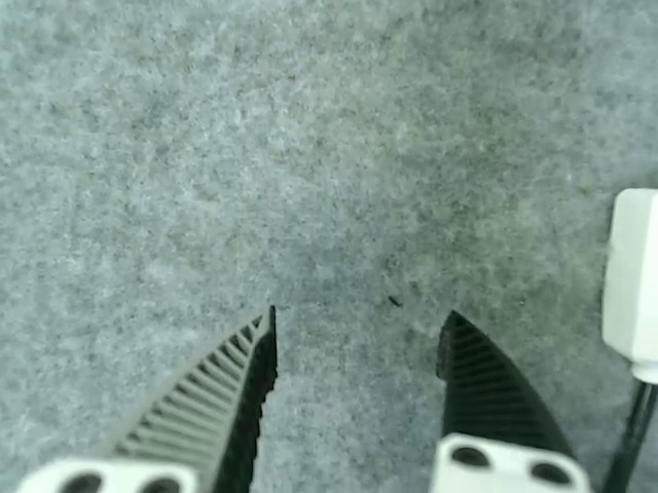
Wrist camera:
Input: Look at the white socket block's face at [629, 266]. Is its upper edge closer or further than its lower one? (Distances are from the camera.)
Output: further
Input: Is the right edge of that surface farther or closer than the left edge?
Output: closer
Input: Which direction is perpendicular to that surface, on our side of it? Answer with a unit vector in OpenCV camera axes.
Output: [-0.99, -0.11, -0.06]
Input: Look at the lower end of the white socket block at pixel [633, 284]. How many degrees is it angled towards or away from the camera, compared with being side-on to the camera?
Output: 2 deg towards
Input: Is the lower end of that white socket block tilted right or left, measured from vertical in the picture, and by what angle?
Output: 2 deg left
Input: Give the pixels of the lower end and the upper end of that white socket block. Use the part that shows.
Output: [629, 380] and [636, 189]
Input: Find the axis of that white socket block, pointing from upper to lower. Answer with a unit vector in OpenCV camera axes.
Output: [-0.08, 0.99, -0.07]
